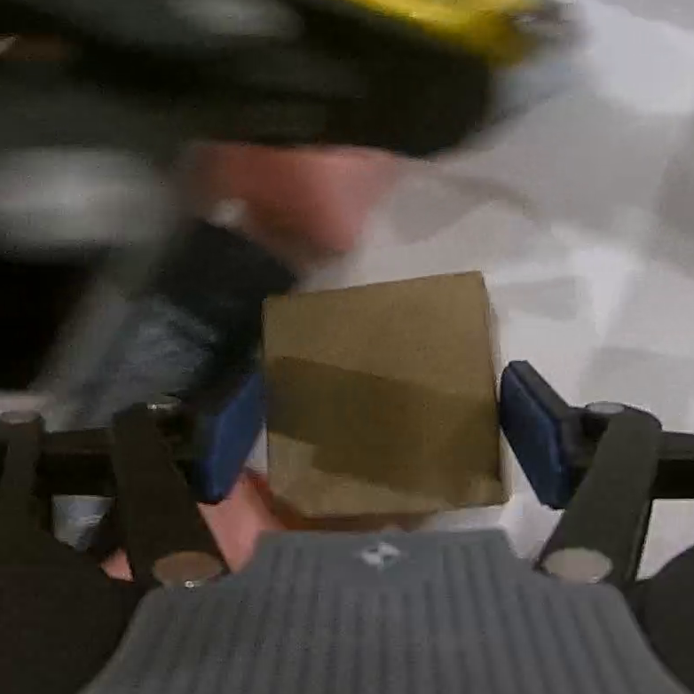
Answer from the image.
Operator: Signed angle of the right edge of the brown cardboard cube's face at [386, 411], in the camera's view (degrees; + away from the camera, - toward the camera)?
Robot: -6
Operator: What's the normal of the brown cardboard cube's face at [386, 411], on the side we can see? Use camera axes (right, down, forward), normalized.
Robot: [-0.15, -0.22, -0.96]
